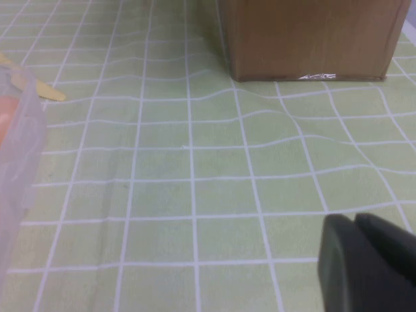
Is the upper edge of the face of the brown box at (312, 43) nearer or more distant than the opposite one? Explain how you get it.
Normal (right, down, forward): (0.02, 0.64, -0.77)
Result: nearer
